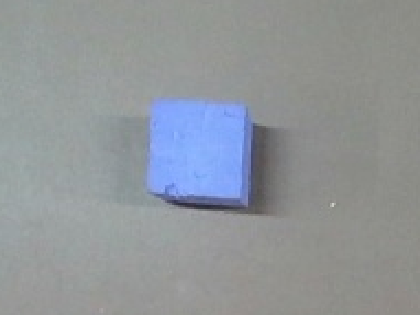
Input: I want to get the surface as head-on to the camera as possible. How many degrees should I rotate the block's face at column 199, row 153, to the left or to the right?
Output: turn it right by 7°
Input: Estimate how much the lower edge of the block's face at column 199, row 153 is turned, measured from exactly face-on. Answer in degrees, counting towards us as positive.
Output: 7
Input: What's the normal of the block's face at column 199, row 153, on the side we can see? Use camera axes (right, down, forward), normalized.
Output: (-0.11, -0.12, -0.99)
